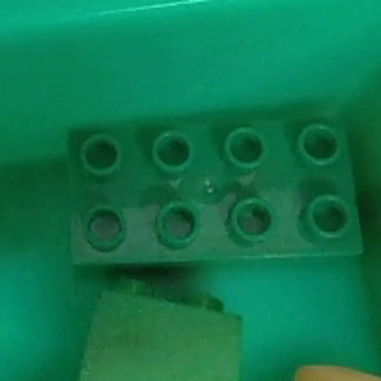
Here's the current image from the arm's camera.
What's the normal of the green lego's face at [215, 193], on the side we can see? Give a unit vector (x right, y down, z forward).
(0.14, -0.19, -0.97)
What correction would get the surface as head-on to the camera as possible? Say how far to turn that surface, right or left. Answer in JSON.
{"turn": "left", "degrees": 10}
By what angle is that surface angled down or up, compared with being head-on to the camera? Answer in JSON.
{"direction": "up", "degrees": 11}
